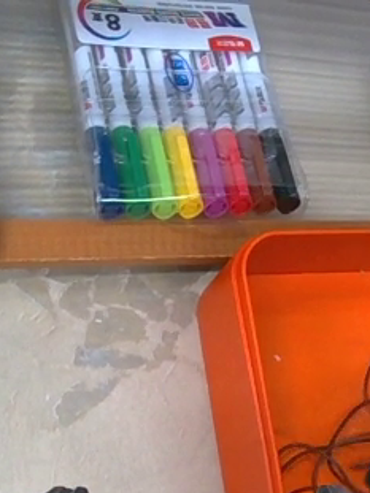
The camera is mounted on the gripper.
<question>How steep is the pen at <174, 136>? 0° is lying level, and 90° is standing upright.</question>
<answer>5 degrees</answer>
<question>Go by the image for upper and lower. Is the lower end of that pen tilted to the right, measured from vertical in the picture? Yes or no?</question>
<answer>yes</answer>
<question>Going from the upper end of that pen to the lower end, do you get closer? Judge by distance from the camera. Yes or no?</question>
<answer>yes</answer>
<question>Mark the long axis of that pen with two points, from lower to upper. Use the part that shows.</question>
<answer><193, 218> and <154, 48></answer>
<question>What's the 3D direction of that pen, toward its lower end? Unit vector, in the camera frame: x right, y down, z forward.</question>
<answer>(0.20, 0.88, -0.43)</answer>
